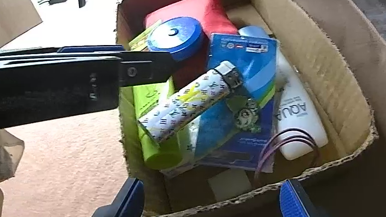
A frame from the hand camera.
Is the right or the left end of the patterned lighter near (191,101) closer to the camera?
The left end

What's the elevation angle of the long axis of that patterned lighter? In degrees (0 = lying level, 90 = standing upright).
10°

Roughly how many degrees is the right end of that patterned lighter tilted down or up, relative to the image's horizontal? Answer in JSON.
{"direction": "up", "degrees": 35}

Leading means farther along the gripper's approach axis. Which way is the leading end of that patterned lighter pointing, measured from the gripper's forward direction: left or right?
Right

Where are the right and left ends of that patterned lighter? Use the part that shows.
(237,70) and (146,133)

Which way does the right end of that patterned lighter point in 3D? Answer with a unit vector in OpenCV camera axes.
[0.77, -0.55, 0.34]

